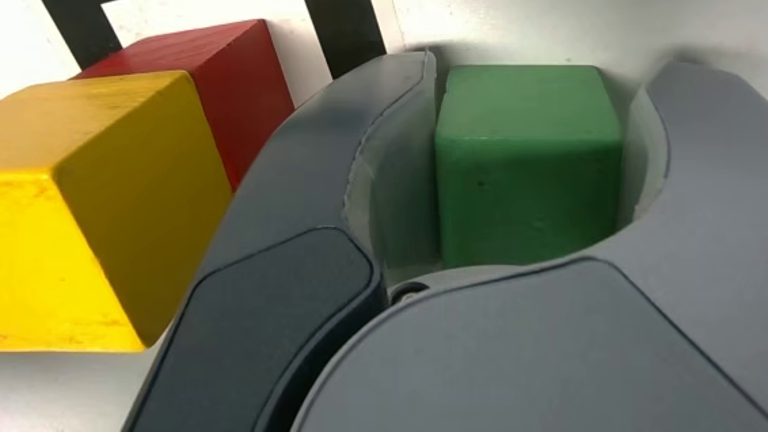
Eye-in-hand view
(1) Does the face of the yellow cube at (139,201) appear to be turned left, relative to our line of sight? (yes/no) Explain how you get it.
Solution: Normal (right, down, forward): x=0.95, y=-0.06, z=-0.29
Result: no
